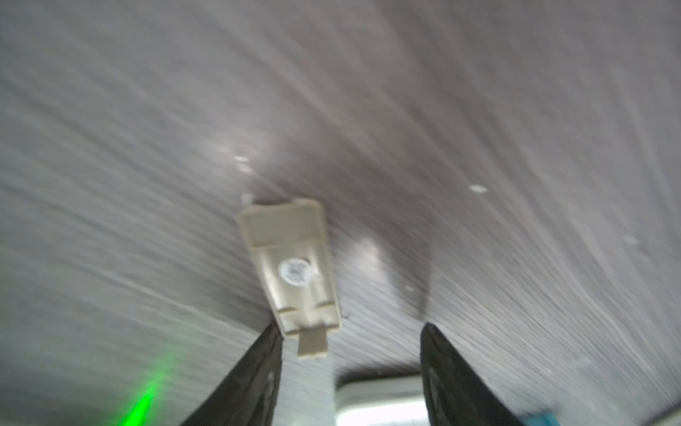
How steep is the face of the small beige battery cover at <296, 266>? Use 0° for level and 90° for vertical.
3°
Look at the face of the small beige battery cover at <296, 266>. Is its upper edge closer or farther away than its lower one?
Closer
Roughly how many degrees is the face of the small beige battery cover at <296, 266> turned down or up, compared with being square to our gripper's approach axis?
0°
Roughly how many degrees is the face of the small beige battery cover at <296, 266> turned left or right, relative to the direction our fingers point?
Right by 4°
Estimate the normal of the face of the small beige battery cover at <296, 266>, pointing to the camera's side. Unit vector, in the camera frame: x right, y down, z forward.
[0.05, 0.48, -0.87]
